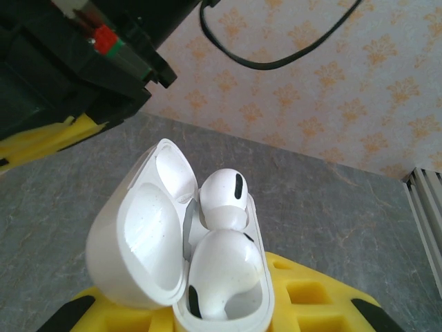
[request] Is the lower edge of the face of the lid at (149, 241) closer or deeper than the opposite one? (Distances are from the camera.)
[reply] Closer
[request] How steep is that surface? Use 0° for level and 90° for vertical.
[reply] 51 degrees
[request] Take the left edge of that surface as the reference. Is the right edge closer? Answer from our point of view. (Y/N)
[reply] N
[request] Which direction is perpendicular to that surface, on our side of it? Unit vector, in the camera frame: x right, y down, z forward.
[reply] (0.84, -0.43, -0.34)
